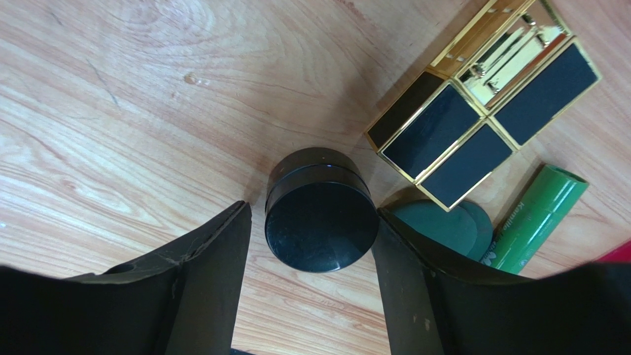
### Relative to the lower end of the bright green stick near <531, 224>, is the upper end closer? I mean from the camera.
Yes.

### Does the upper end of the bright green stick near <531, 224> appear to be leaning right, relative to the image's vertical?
Yes.

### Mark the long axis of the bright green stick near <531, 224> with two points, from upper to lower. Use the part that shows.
<570, 172> and <495, 273>

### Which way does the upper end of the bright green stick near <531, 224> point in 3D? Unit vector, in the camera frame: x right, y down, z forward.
(0.31, -0.86, -0.41)

